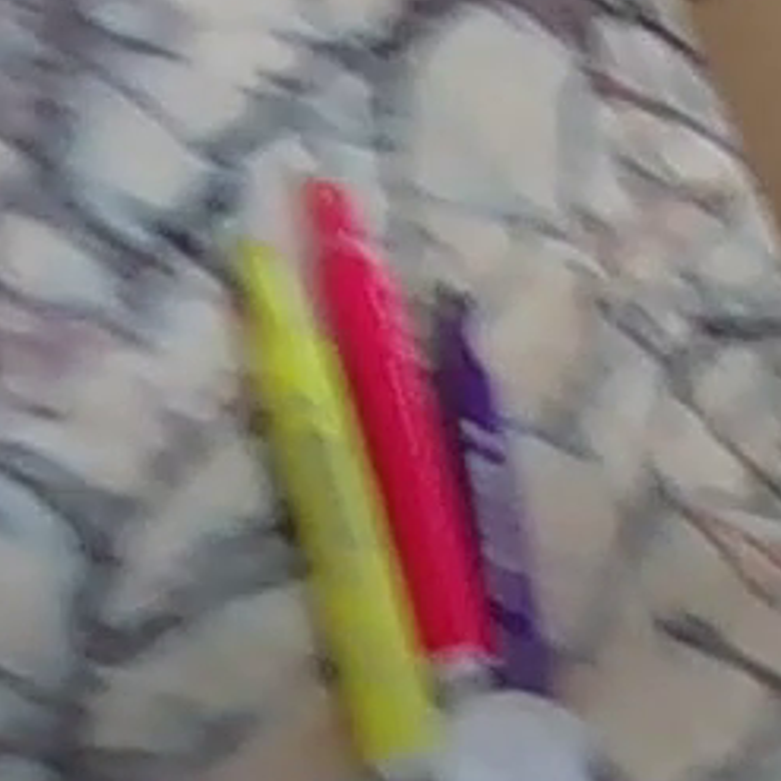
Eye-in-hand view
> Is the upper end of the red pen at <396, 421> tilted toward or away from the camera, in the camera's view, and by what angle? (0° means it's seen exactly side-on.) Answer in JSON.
{"direction": "away", "degrees": 15}
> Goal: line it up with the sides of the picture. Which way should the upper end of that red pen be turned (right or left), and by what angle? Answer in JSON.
{"turn": "right", "degrees": 17}
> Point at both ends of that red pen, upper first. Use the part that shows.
<318, 180> and <469, 664>
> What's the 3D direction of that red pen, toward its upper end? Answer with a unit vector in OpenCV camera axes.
(-0.29, -0.92, 0.28)
